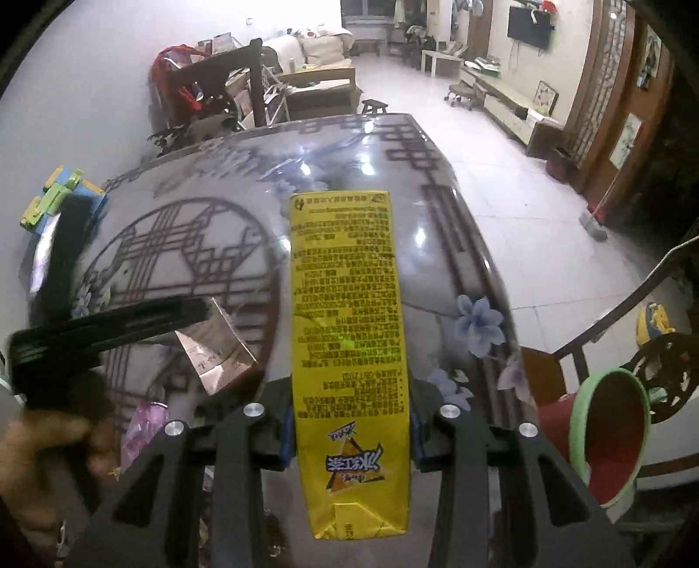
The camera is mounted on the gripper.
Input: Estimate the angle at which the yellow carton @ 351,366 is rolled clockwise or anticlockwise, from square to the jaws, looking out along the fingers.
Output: 3 degrees anticlockwise.
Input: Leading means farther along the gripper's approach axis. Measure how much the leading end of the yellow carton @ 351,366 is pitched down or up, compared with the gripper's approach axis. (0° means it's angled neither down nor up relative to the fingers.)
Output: 62 degrees up.
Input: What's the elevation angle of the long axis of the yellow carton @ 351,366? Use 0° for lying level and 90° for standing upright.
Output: 18 degrees.
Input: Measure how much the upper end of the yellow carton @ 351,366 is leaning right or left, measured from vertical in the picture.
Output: 3 degrees left.
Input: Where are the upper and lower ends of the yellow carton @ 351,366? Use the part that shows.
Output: 343,190 and 359,538
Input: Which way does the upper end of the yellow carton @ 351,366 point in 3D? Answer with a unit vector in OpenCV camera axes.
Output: x=-0.05, y=-0.96, z=0.26
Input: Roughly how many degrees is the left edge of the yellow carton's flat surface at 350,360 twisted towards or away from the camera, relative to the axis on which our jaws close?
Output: 0 degrees.
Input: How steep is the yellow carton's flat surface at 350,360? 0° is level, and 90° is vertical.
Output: 18 degrees.
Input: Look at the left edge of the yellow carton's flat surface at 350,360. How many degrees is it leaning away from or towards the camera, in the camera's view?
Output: 0 degrees.
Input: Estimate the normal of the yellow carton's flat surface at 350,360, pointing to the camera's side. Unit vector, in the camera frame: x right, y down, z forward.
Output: x=0.01, y=-0.26, z=-0.97
